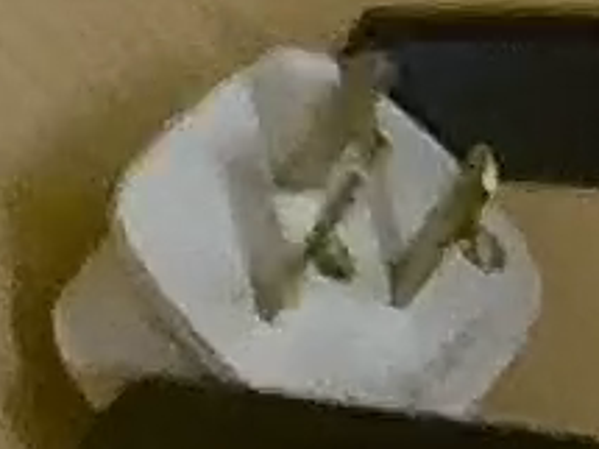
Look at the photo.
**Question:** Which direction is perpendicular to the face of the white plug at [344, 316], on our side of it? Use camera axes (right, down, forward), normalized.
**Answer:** [0.41, -0.58, -0.70]

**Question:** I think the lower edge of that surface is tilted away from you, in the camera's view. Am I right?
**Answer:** No.

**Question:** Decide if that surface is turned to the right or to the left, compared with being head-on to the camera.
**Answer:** Right.

